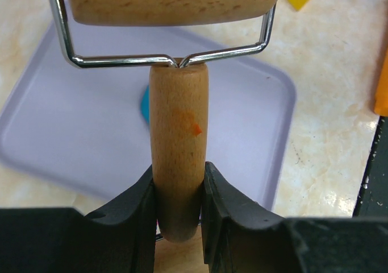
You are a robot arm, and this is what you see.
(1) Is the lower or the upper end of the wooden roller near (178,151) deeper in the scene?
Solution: Lower.
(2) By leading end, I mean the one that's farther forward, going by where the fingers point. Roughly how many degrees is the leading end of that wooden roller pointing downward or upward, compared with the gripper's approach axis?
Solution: 65 degrees up.
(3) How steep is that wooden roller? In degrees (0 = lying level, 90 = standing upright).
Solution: 36 degrees.
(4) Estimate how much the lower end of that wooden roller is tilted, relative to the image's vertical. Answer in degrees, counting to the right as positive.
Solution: 1
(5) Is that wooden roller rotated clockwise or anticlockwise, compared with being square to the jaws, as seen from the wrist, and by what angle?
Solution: 0 degrees.
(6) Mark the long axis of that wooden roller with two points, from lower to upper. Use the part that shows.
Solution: (179,241) and (177,64)
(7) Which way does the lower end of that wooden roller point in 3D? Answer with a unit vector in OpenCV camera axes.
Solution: (-0.02, 0.91, 0.42)
